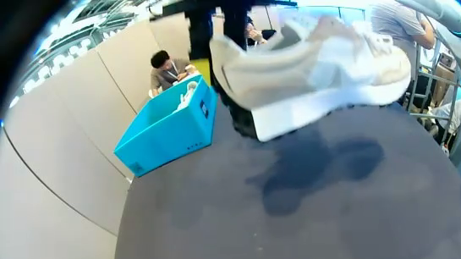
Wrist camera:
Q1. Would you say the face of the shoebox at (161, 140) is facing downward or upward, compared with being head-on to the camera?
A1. down

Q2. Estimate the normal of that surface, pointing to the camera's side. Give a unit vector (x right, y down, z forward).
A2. (0.04, 0.56, -0.82)

